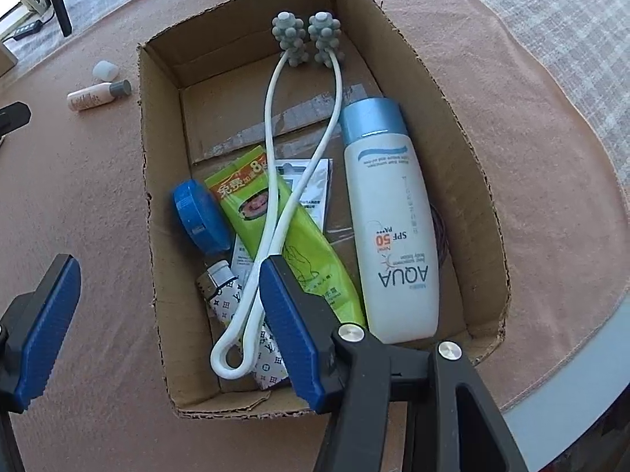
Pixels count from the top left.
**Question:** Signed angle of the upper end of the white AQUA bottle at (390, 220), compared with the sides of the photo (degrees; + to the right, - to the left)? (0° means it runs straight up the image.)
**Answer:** -9

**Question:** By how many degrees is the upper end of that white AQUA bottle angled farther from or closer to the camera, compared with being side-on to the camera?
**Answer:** farther by 19°

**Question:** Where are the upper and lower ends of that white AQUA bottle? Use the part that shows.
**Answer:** (363, 99) and (401, 343)

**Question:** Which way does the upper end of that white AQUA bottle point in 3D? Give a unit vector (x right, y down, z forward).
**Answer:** [-0.09, -0.96, 0.28]

